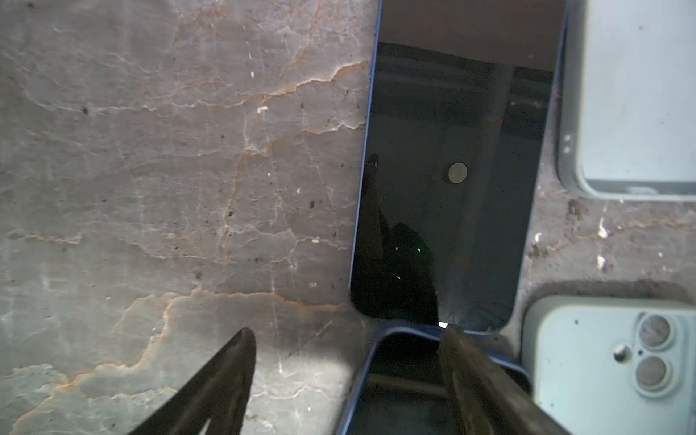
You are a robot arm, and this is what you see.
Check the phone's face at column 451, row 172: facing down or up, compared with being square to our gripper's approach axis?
up
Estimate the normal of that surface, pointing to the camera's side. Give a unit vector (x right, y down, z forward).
[-0.05, 0.11, -0.99]
